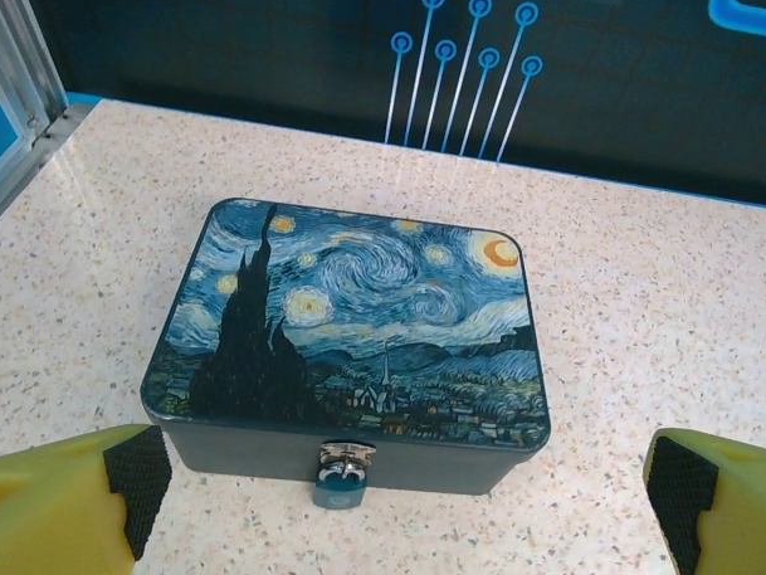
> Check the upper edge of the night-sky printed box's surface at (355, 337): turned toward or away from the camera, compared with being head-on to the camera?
away
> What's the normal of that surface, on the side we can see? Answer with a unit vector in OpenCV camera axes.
x=0.12, y=-0.60, z=-0.79
